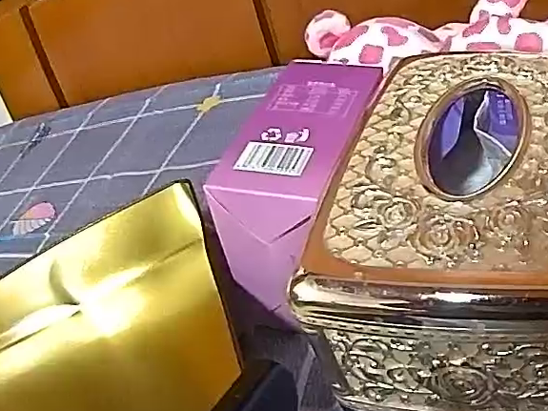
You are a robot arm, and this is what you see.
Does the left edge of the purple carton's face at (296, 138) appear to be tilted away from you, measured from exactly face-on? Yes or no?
yes
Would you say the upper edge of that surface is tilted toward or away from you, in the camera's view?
away from me
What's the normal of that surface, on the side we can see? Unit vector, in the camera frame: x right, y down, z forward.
[-0.20, -0.73, -0.66]
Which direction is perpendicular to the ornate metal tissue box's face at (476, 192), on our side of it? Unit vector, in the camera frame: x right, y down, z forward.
[-0.33, -0.72, -0.61]
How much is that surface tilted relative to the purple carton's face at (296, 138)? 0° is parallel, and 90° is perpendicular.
8 degrees
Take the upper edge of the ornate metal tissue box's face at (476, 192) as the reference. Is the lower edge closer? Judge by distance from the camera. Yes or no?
yes
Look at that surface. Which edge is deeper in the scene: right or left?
the left edge
